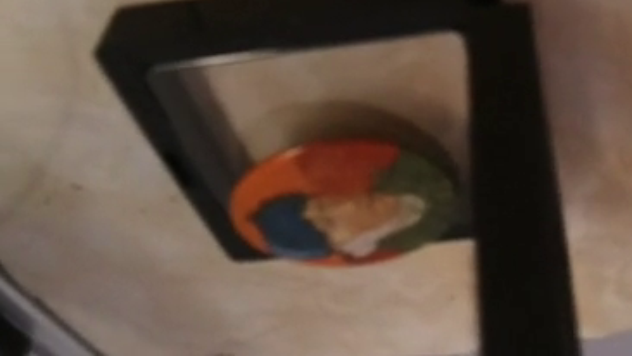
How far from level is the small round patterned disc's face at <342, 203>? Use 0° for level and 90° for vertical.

7°.

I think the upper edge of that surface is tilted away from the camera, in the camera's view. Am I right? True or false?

False.

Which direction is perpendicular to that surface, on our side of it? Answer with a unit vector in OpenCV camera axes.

[-0.02, 0.76, -0.64]

